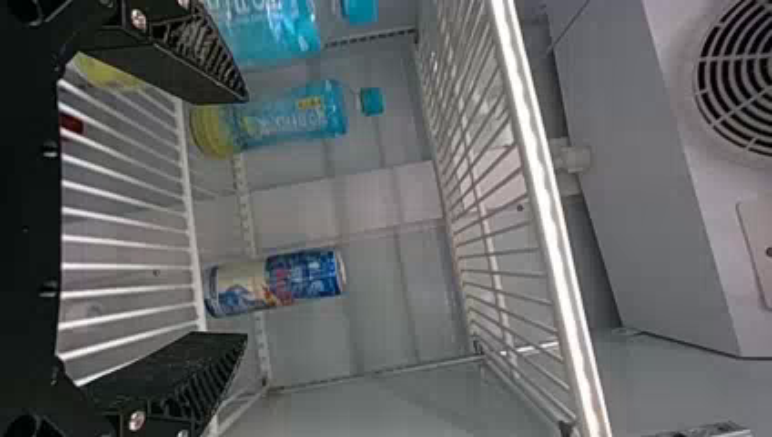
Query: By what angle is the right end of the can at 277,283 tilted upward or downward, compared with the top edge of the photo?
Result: 13 degrees upward
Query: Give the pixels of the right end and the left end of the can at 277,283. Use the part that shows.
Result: 343,268 and 205,299
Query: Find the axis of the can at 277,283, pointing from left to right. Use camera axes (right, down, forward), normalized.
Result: [0.97, -0.22, -0.01]
